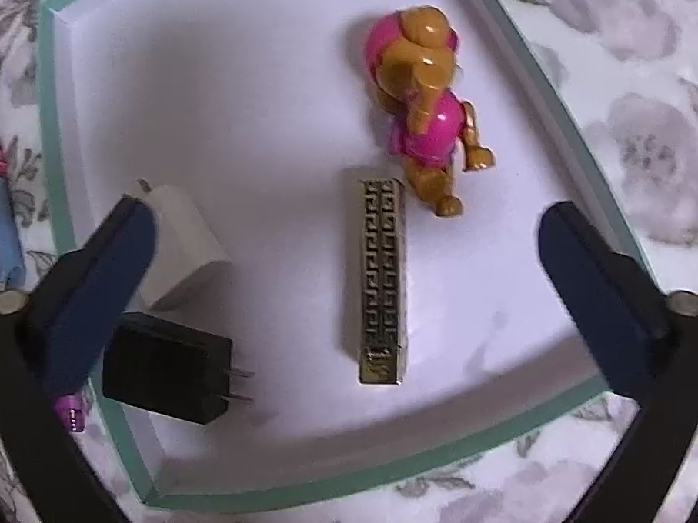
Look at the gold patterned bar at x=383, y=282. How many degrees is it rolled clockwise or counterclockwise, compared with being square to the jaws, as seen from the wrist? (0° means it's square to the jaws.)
1 deg clockwise.
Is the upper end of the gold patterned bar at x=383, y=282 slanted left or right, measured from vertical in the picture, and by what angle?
0 deg.
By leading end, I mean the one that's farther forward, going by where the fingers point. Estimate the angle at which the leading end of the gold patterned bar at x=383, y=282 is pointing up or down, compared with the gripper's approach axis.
51 deg up.
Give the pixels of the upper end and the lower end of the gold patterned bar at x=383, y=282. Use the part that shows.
x=383, y=178 and x=382, y=384
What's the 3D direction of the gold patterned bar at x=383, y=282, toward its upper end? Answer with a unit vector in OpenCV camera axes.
x=0.01, y=-1.00, z=0.01
